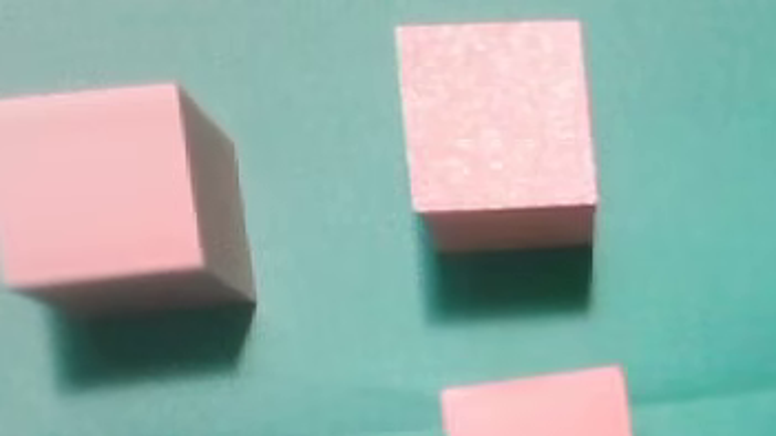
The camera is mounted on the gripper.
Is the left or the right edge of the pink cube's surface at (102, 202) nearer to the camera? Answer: Right.
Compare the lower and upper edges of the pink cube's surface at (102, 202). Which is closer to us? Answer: Lower.
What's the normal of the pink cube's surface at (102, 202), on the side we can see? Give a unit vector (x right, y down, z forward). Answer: x=-0.19, y=-0.25, z=-0.95
